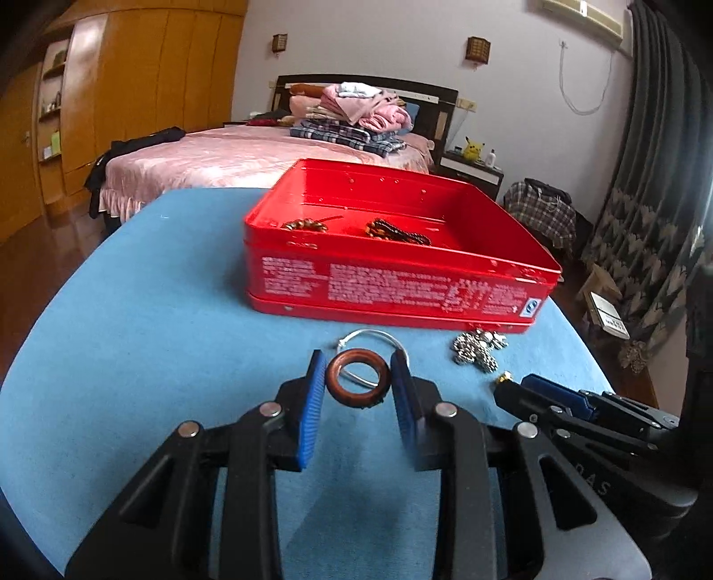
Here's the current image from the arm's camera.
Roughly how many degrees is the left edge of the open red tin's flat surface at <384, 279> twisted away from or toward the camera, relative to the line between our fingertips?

1° toward the camera

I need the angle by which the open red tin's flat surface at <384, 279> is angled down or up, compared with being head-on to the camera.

35° down

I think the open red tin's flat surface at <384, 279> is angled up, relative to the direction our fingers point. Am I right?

No

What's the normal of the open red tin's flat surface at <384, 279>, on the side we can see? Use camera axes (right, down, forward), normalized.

[0.01, 0.60, -0.80]

